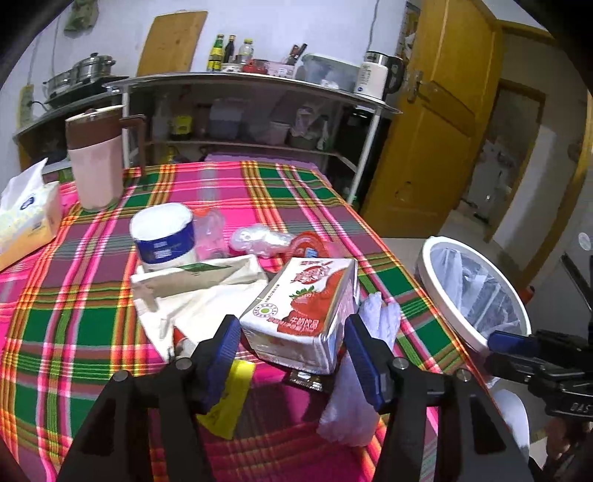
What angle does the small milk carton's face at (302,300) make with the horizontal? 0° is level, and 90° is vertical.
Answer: 23 degrees
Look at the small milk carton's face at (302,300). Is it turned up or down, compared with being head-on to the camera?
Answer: up
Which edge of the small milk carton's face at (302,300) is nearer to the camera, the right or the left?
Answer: right
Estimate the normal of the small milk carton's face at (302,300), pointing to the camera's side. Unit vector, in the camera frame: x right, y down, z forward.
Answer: [-0.19, -0.85, -0.49]
